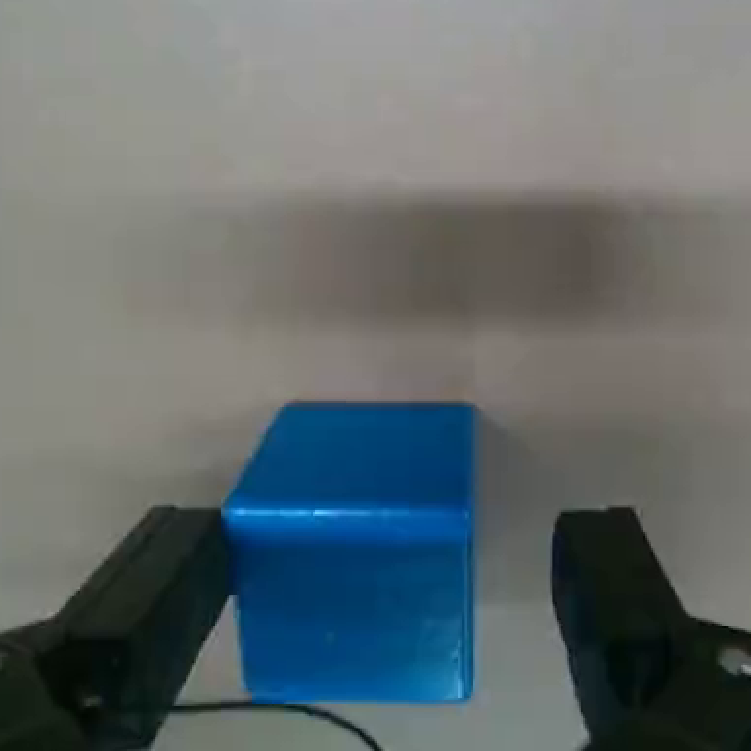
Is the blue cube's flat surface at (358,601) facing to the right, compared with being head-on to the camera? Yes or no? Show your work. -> Normal (right, down, forward): (-0.12, 0.37, -0.92)
Result: no
